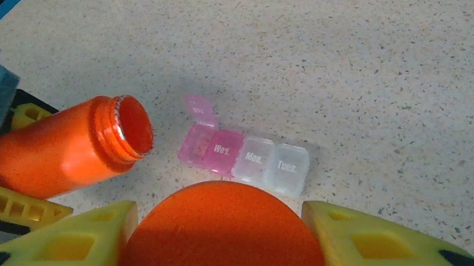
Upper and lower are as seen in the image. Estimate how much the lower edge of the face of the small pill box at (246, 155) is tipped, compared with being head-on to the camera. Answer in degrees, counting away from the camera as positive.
-20
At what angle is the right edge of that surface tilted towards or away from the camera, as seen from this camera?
16 degrees towards.
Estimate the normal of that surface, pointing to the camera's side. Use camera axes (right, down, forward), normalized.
[-0.28, -0.39, -0.87]
